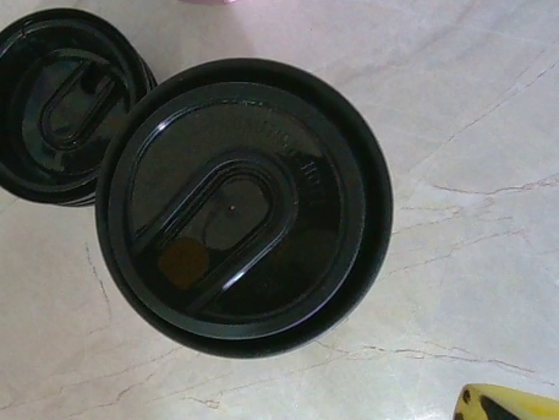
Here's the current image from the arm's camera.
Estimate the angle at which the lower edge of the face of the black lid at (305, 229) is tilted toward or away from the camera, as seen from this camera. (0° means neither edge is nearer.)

away from the camera by 2 degrees

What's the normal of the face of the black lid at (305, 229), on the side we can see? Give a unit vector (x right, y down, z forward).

x=-0.03, y=-0.01, z=-1.00

